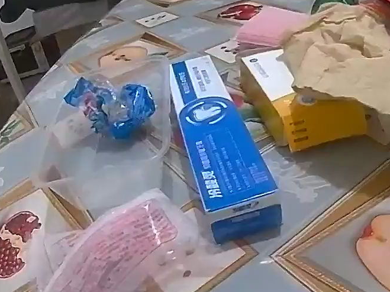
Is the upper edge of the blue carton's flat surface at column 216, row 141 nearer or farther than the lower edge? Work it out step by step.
Normal (right, down, forward): x=-0.17, y=-0.76, z=-0.63
Result: farther

